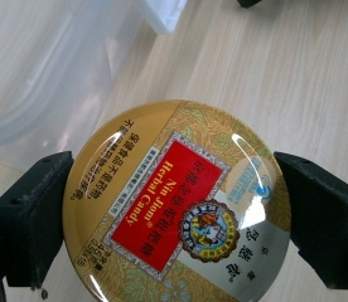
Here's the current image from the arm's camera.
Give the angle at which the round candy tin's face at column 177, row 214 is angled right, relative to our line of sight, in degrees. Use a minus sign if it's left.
7
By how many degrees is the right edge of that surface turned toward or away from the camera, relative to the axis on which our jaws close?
away from the camera by 1°
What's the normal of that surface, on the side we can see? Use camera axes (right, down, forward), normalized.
[0.11, -0.16, -0.98]
